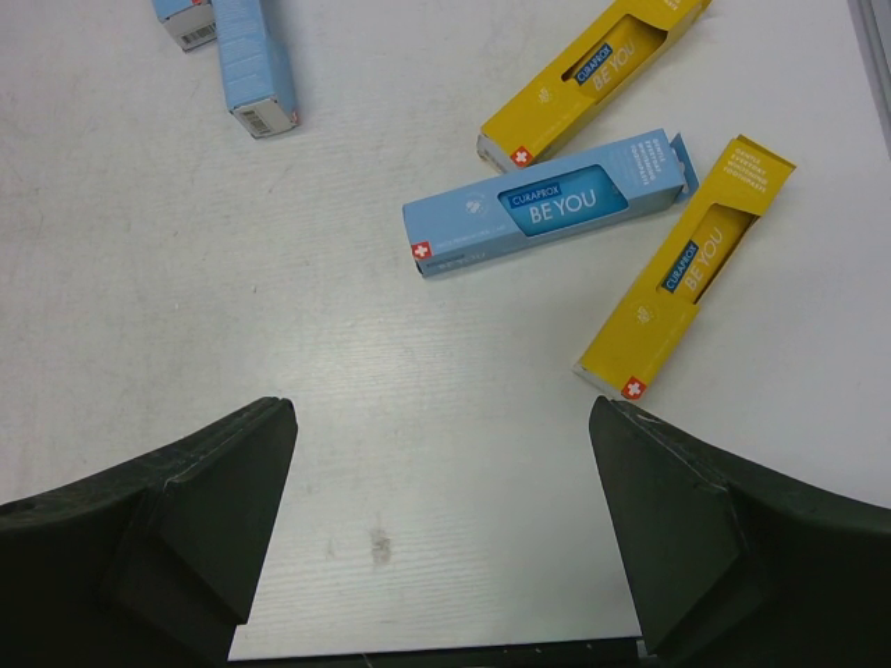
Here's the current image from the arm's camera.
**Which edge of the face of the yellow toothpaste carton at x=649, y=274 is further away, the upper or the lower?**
Upper

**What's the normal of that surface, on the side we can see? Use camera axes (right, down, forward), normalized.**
(-0.10, -0.18, -0.98)

